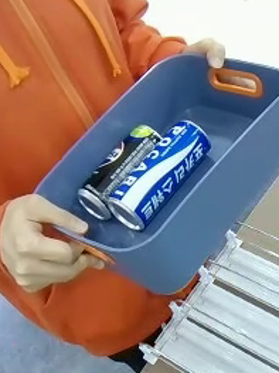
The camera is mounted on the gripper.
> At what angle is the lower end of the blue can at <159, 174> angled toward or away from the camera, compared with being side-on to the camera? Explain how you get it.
Ends: lower <120, 221>; upper <200, 128>
Axis, upper to lower (right, down, forward): x=-0.60, y=0.71, z=-0.37
Result: Toward by 24 deg.
